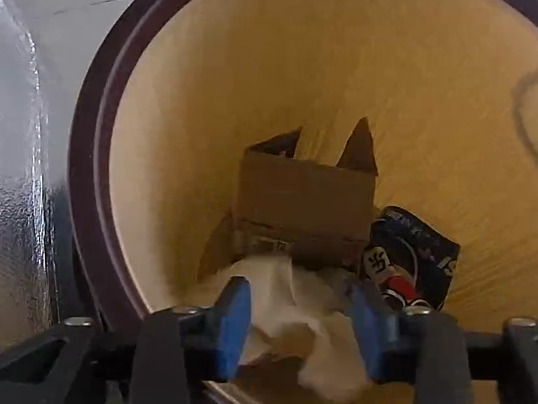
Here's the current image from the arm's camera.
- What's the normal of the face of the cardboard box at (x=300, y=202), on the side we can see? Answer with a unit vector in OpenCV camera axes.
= x=0.13, y=-0.17, z=-0.98
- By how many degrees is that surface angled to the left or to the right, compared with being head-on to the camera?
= 11 degrees right
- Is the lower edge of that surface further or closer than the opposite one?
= closer
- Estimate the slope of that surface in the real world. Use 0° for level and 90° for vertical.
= 12 degrees
